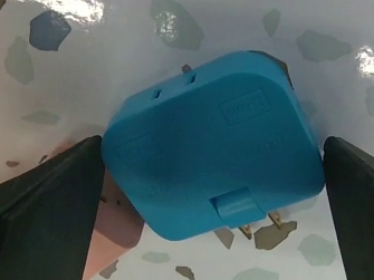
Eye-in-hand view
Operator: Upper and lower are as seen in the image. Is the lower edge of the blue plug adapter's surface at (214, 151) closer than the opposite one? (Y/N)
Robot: N
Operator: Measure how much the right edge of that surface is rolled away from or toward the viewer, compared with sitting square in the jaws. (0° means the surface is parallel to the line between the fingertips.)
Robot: 3 degrees toward the viewer
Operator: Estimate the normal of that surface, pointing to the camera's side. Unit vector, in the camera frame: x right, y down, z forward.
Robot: (-0.11, 0.55, -0.83)
